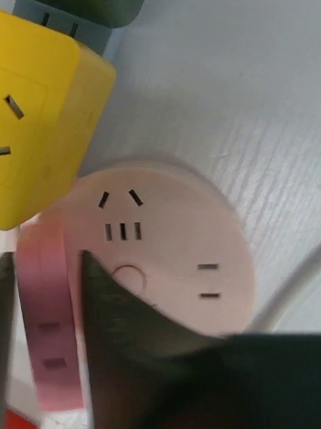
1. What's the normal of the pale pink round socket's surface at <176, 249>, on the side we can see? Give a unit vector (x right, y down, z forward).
x=0.08, y=0.22, z=-0.97
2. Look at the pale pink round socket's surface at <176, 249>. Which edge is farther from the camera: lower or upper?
The lower edge
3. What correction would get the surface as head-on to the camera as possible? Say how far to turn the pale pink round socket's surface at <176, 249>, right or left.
Turn it left by 7 degrees
